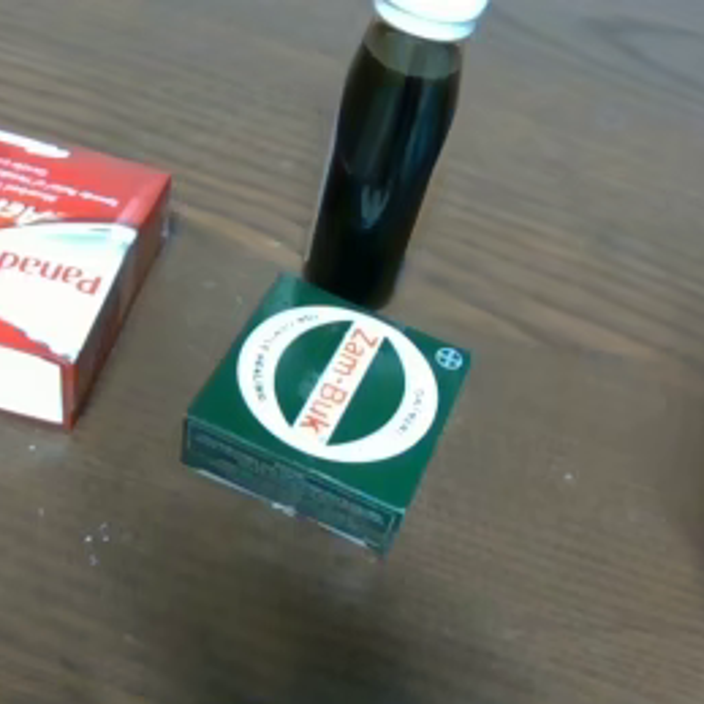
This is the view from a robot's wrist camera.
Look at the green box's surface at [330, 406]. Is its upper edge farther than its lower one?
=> yep
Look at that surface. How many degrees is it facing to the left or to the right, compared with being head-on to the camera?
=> to the right by 12°
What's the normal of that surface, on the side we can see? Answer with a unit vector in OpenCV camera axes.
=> (0.18, -0.66, -0.73)
